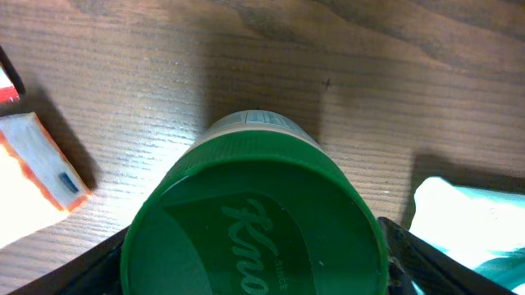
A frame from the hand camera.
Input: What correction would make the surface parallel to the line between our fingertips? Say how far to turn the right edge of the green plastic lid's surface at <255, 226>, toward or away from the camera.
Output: turn it toward the camera by 1 deg
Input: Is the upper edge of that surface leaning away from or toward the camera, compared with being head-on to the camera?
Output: toward the camera
